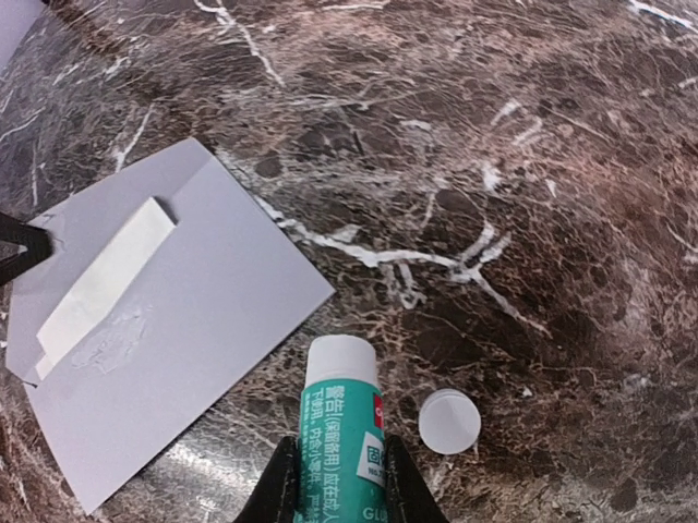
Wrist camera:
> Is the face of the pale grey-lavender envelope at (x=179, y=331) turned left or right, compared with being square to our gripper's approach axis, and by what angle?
15 deg left
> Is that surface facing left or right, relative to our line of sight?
left
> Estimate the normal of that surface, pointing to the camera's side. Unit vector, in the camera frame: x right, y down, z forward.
[-0.18, -0.23, -0.96]
